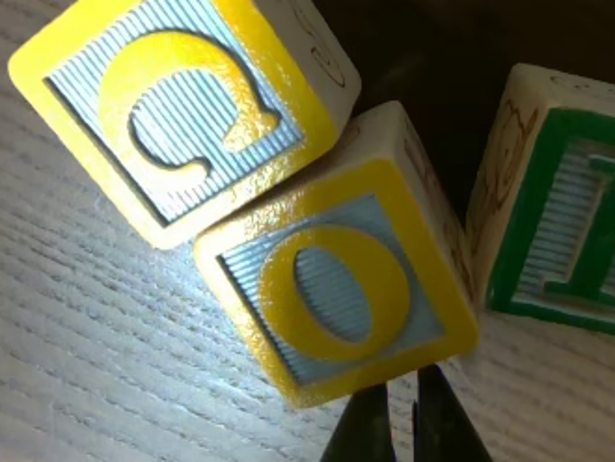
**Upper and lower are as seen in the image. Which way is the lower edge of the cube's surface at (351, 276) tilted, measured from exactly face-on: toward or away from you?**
Away

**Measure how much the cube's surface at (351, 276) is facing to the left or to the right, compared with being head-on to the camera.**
Left by 7°

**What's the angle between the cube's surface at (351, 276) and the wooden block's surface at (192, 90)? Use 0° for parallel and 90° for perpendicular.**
1°

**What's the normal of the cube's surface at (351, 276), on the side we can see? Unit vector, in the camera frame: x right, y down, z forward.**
[-0.18, 0.39, -0.90]

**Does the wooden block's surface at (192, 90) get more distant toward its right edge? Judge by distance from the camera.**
No

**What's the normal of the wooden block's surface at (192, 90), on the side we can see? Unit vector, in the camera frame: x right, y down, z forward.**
[-0.17, 0.40, -0.90]

